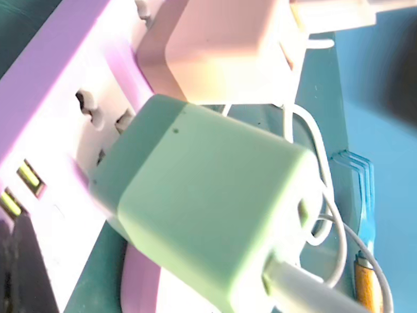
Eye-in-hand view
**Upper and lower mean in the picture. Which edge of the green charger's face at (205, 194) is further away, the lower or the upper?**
upper

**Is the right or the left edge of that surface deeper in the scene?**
left

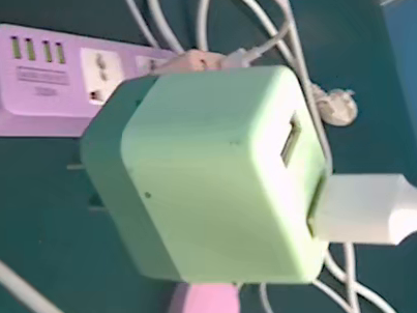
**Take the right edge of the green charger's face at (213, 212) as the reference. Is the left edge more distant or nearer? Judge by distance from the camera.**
more distant

